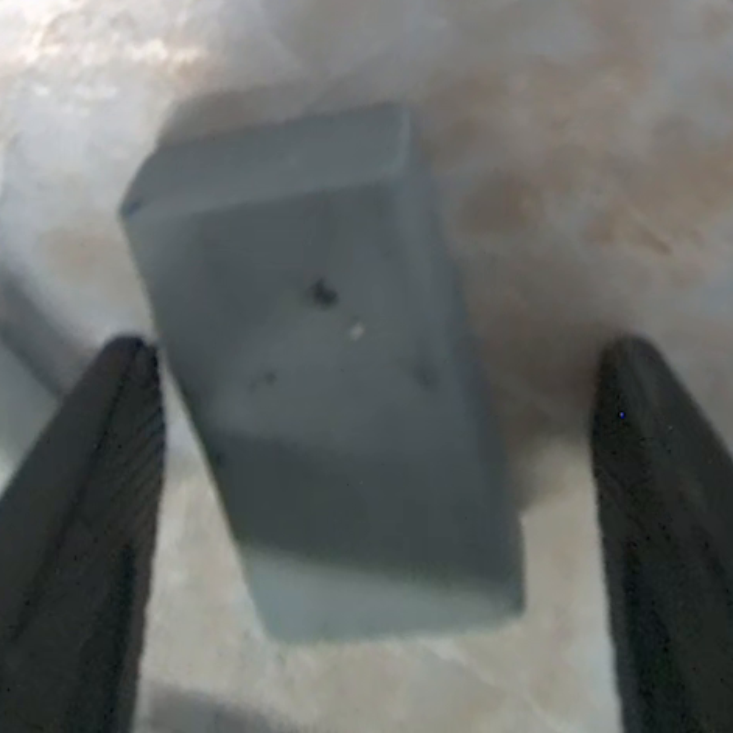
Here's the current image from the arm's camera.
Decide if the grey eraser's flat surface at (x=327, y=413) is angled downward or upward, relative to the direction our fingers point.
upward
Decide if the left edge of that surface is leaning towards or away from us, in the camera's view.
away from us
